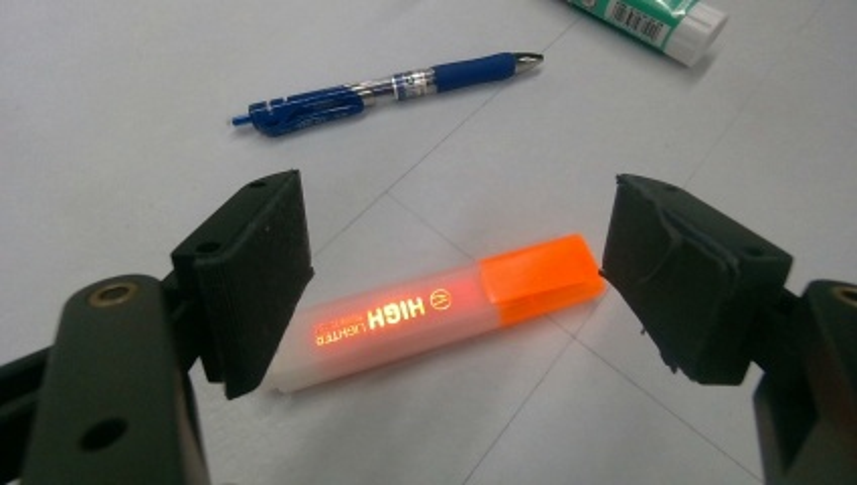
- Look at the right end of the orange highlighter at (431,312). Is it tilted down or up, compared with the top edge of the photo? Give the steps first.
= Ends: right (596,263); left (262,362)
Result: Up
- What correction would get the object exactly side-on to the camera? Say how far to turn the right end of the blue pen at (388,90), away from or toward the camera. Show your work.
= Ends: right (542,56); left (233,125)
Axis, left to right (right, down, forward): [0.96, -0.25, 0.10]
Result: Turn it 6 deg toward the camera
